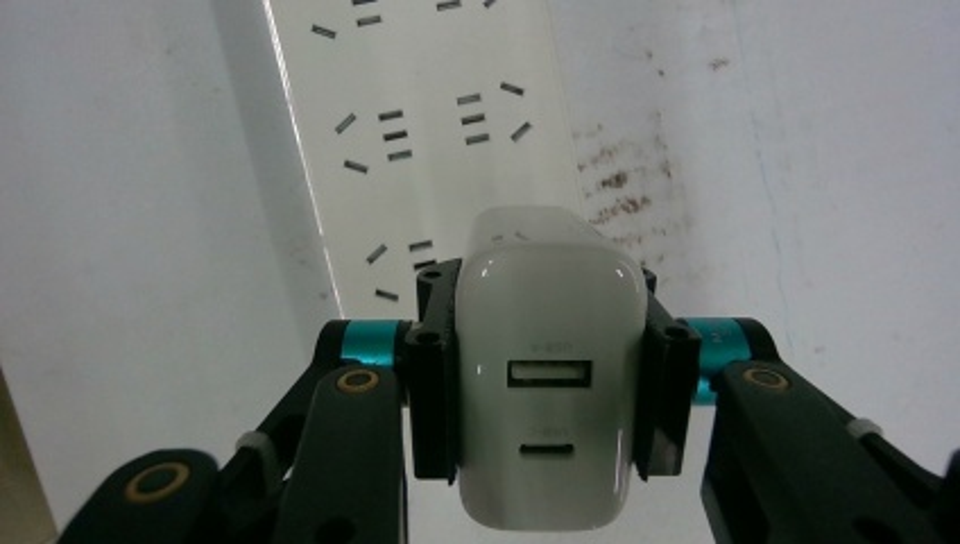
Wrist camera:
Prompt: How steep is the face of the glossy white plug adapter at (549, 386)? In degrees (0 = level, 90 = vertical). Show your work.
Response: Normal (right, down, forward): (0.01, 0.22, -0.97)
Up: (0.07, 0.11, -0.99)
Result: 8°

